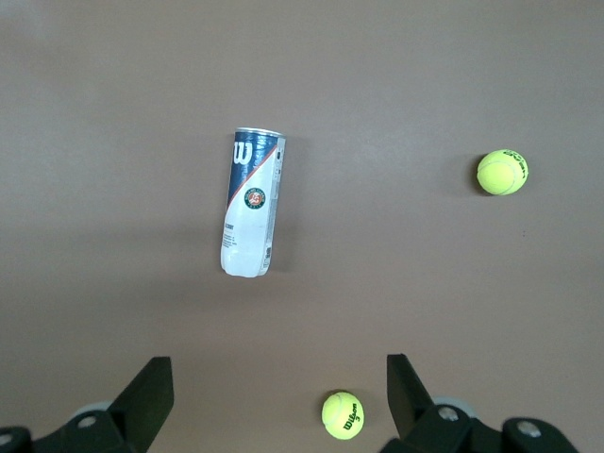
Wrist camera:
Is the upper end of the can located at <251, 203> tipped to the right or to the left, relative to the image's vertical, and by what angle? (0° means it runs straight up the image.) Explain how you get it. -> Ends: upper <262, 129>; lower <241, 276>
Result: 8 deg right
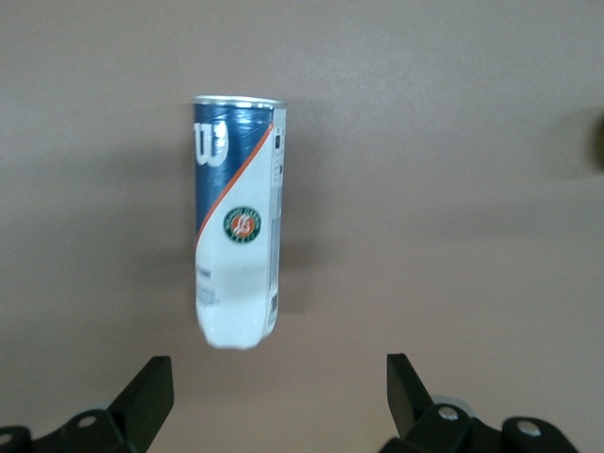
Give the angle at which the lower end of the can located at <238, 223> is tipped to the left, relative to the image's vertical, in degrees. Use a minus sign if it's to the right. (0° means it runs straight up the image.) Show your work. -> Ends: lower <237, 349>; upper <240, 96>
Result: 1
